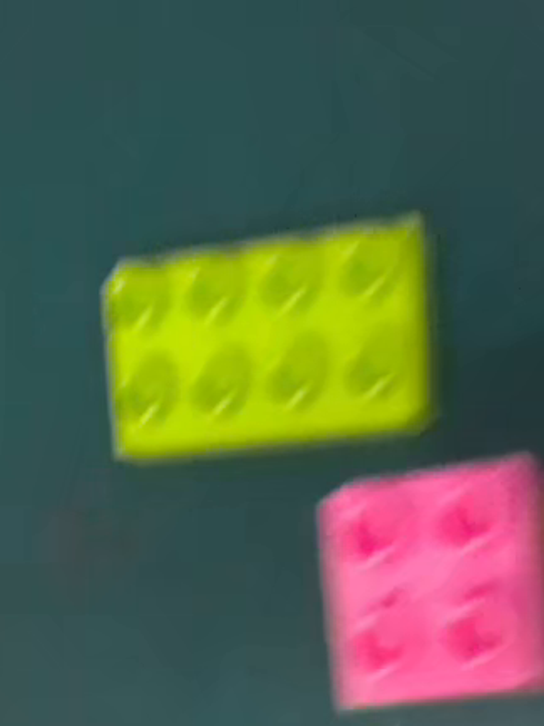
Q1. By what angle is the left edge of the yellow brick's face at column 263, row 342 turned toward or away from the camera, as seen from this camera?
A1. Away by 23°

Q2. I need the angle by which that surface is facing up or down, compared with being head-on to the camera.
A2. Up by 16°

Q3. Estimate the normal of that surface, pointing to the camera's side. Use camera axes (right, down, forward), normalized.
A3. x=-0.38, y=-0.25, z=-0.89

